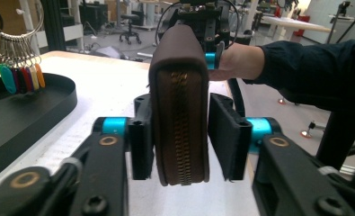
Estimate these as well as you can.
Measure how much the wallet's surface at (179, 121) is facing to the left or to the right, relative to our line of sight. 3 deg to the right.
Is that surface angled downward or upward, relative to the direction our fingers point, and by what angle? 3 deg downward.
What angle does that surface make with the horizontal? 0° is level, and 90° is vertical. 80 deg.
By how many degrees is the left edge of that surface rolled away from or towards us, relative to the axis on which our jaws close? 1 deg away from us.
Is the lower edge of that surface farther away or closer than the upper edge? Farther away.
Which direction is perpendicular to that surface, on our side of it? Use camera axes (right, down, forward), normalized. (0.04, 0.35, -0.94)
